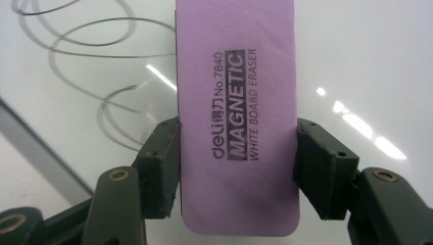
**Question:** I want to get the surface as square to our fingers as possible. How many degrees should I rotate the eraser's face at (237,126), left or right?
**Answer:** Turn it right by 3°.

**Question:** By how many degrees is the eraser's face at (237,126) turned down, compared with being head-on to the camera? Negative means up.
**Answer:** 4

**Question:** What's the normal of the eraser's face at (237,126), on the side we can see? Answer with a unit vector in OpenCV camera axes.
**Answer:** x=-0.04, y=0.05, z=-1.00

